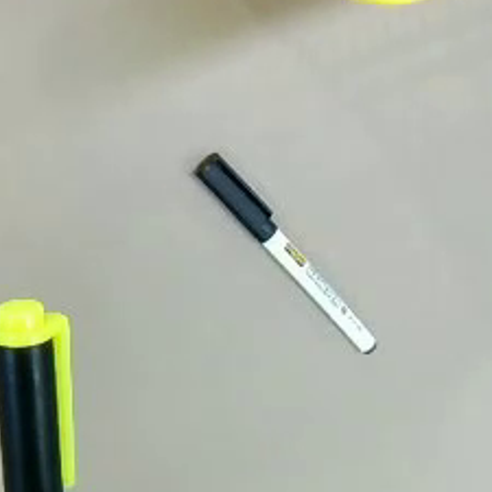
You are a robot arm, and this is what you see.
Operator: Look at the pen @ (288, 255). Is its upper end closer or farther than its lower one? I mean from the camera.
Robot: closer
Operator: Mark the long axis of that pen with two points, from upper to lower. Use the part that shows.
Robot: (202, 162) and (370, 351)
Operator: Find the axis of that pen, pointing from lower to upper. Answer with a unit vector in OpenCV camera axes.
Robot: (-0.65, -0.69, -0.31)
